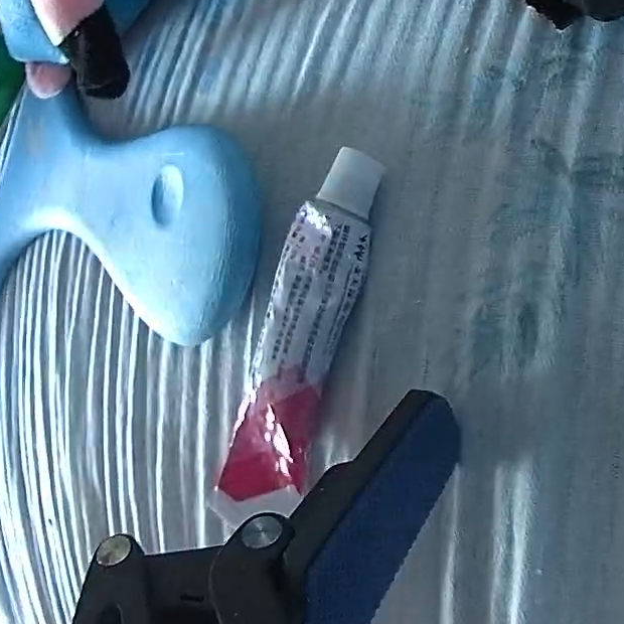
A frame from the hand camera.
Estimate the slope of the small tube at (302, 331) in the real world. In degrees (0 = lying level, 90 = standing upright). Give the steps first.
Ends: lower (263, 514); upper (363, 153)
Axis, upper to lower (right, down, forward): (-0.32, 0.95, 0.07)
Up: (-0.60, -0.10, -0.79)
Result: 2°
